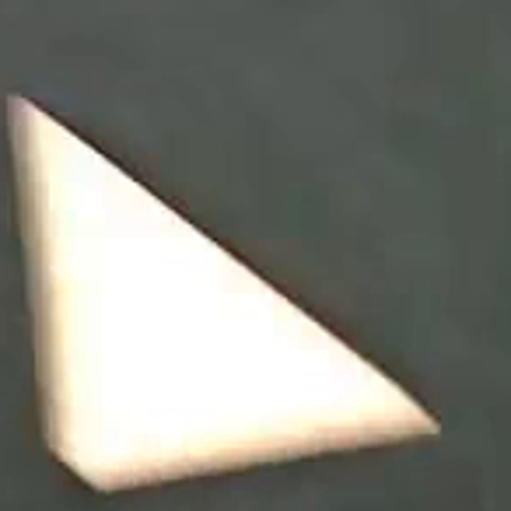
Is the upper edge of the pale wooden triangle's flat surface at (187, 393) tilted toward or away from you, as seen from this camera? toward me
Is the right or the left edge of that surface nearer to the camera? the left edge
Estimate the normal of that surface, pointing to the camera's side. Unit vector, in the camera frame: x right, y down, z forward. x=0.41, y=0.22, z=-0.89
